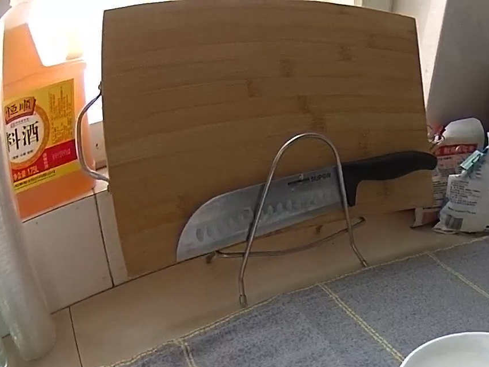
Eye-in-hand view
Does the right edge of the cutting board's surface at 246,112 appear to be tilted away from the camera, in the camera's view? yes
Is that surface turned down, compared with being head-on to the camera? no
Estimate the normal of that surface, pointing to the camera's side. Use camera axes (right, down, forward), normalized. x=0.35, y=-0.11, z=-0.93
